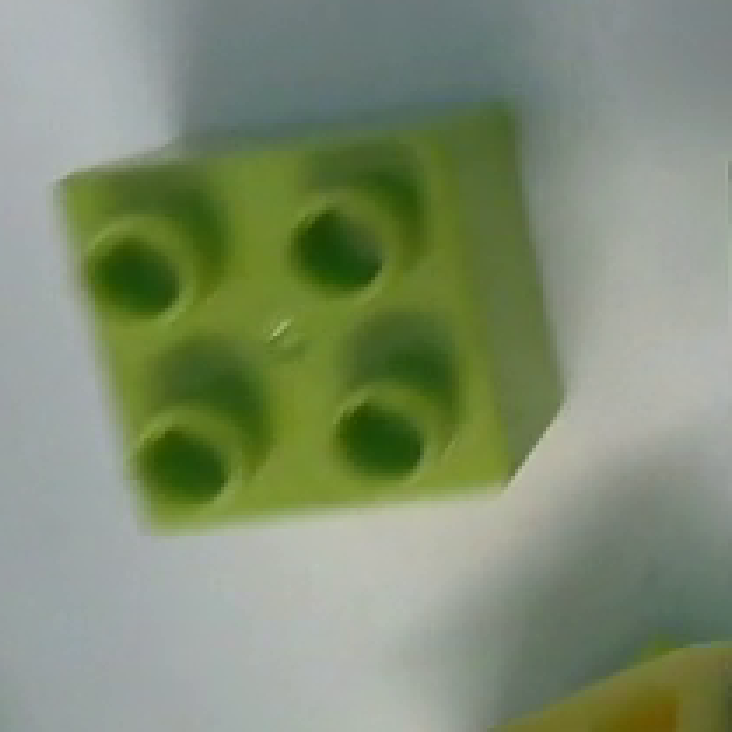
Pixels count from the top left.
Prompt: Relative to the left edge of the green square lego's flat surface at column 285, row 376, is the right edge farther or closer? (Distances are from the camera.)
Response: closer

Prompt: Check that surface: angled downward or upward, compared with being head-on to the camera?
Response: down

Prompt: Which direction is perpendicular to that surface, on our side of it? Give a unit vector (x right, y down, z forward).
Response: [-0.32, 0.25, -0.91]

